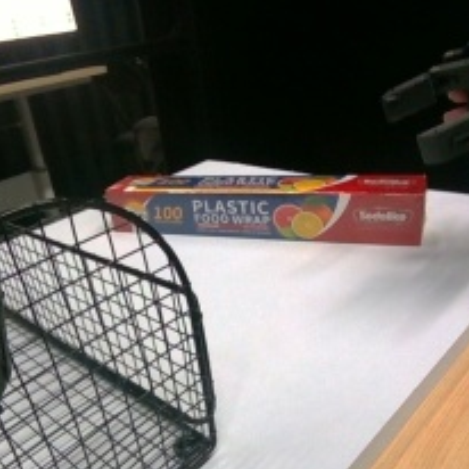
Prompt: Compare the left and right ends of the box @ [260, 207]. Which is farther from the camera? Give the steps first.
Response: Ends: left [105, 204]; right [425, 211]
Axis, right to left (right, down, forward): [-0.93, -0.04, 0.35]
Result: left

